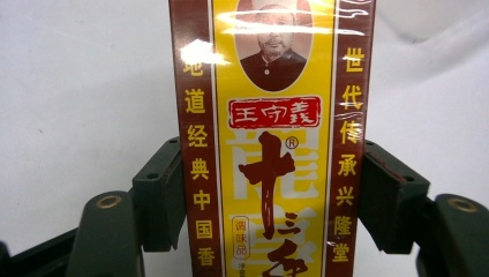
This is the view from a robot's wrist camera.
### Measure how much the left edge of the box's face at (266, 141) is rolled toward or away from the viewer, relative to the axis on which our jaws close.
0°

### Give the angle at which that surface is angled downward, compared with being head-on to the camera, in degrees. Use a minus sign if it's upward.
13

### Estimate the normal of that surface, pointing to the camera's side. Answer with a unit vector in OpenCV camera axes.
(0.01, 0.22, -0.98)

